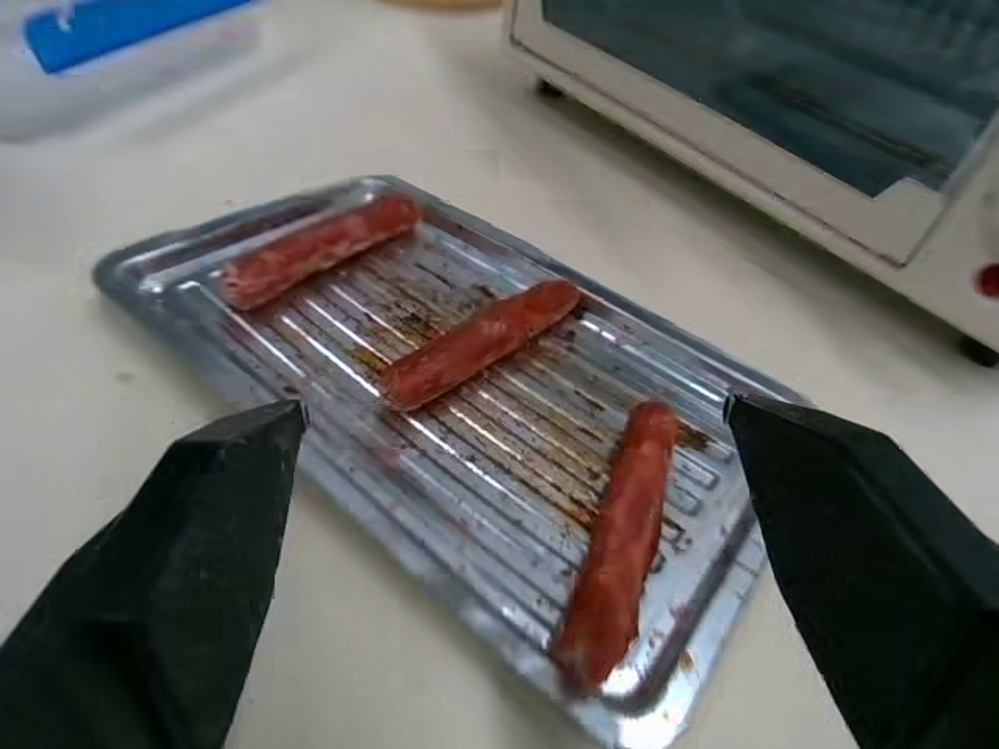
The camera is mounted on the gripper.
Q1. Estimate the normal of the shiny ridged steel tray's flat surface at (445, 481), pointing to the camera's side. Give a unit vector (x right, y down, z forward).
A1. x=0.11, y=-0.67, z=-0.73

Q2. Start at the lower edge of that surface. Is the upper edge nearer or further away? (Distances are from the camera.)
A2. Further away.

